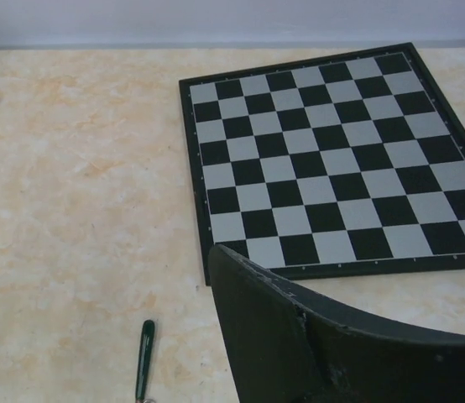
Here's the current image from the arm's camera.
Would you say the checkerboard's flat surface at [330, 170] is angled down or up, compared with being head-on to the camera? up
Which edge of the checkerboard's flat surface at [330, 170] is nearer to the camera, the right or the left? the left edge
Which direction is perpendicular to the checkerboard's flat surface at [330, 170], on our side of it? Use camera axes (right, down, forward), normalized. (0.07, -0.47, -0.88)
